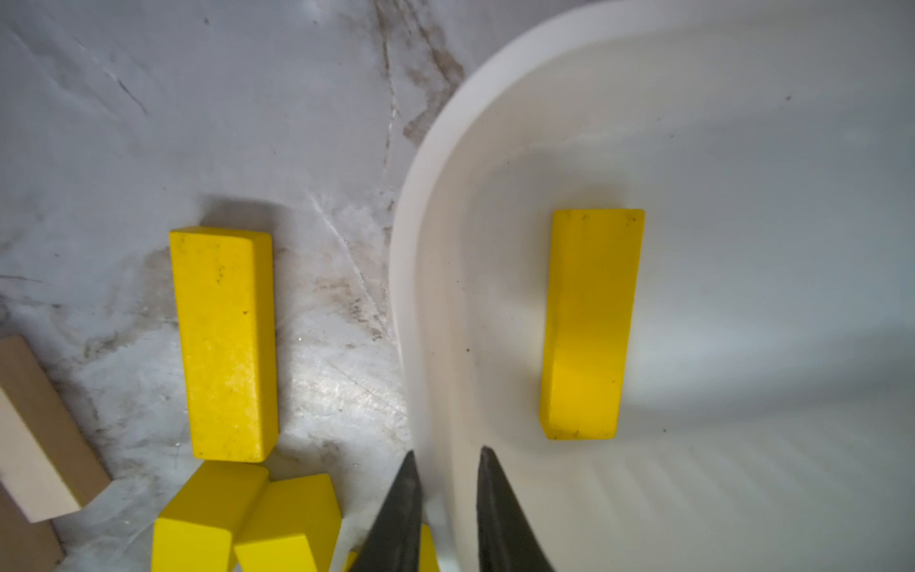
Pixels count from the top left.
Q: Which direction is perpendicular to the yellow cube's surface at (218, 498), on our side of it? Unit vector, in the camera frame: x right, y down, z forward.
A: [0.26, -0.91, -0.31]
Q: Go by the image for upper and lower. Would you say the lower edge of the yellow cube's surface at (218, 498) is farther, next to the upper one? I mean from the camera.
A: no
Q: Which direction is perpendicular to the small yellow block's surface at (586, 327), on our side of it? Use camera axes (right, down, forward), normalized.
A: [0.00, 0.25, -0.97]
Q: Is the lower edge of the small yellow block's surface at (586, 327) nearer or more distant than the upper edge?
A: more distant
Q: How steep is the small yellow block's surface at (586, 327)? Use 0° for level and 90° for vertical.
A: 3 degrees
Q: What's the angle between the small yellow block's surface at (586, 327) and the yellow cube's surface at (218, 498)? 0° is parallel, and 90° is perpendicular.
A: 86 degrees
